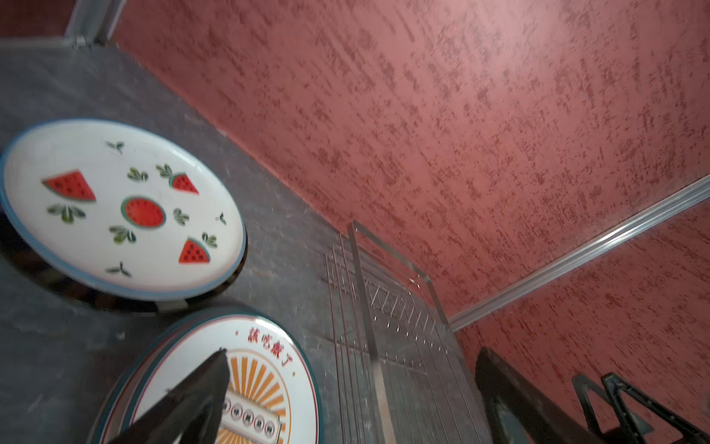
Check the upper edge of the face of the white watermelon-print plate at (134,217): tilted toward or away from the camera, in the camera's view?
Away.
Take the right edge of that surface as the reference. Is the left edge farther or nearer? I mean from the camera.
Nearer.
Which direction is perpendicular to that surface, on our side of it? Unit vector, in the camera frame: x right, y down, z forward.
(0.76, -0.57, -0.31)
